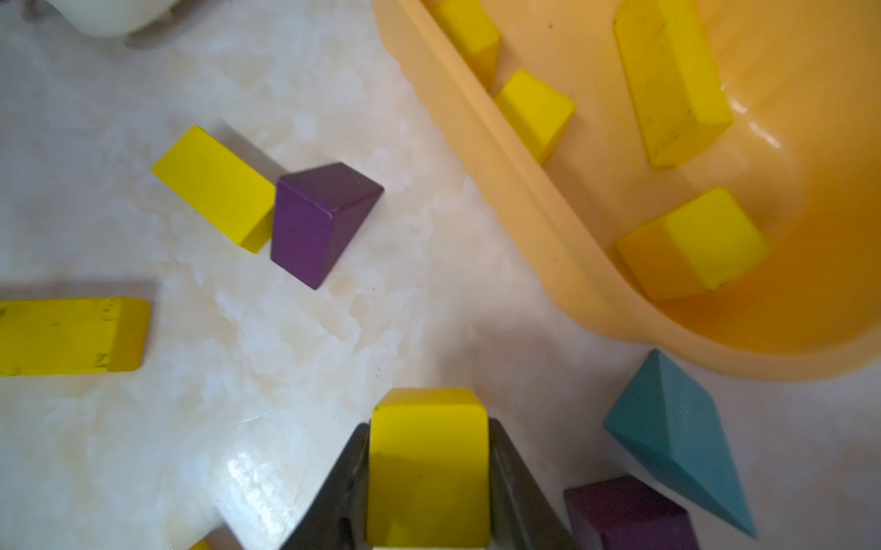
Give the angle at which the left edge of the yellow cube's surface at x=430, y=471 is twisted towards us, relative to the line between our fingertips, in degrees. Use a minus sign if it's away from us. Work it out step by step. Normal (right, down, forward): (0.02, -0.20, -0.98)
Line between the fingertips: (1.00, 0.01, 0.03)
Result: -1
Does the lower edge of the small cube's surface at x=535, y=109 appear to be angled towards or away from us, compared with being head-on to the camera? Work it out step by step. Normal (right, down, forward): (-0.02, -0.17, -0.99)
Result: Towards us
